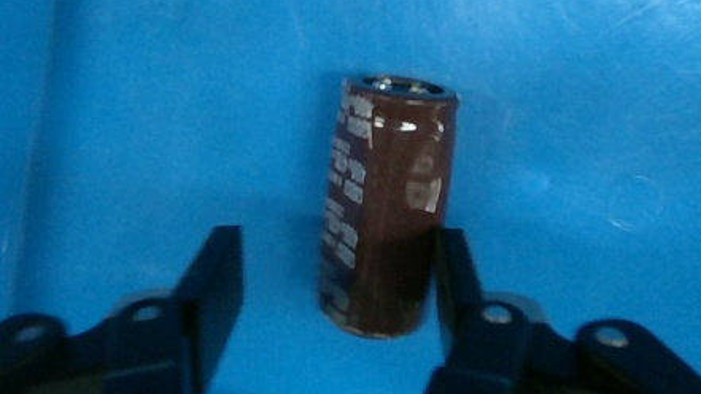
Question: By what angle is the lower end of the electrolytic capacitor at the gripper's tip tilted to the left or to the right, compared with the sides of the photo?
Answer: To the left by 10°

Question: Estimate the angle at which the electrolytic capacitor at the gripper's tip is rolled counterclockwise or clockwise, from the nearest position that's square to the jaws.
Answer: Clockwise by 11°

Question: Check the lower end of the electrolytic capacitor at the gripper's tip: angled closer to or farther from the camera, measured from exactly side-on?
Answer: Farther from the camera

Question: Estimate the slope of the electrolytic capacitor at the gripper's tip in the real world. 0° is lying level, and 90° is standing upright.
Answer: 2°

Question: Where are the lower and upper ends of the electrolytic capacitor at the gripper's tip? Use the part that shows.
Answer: 361,337 and 406,78

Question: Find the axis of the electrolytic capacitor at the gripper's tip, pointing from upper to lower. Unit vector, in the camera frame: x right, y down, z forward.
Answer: (-0.16, 0.93, 0.32)

